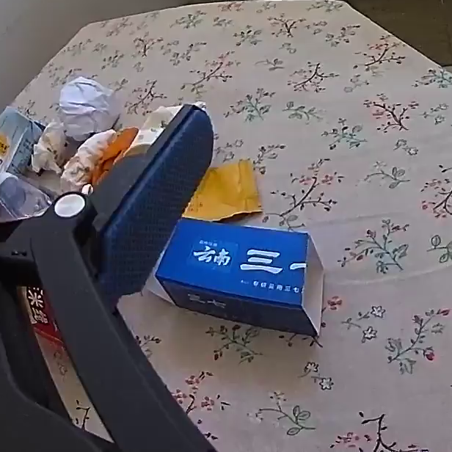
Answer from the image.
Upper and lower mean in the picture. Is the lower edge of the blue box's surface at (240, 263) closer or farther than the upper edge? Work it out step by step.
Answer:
Normal (right, down, forward): (-0.32, -0.54, -0.78)
Result: closer
